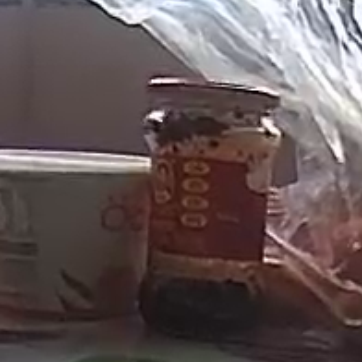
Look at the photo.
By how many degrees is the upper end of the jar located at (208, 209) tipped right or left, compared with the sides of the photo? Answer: Right by 4 deg
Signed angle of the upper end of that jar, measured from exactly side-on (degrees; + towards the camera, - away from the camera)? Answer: 4
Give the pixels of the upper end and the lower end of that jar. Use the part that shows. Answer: (216, 81) and (199, 338)
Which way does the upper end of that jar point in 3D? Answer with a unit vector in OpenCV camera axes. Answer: (0.08, -1.00, -0.04)
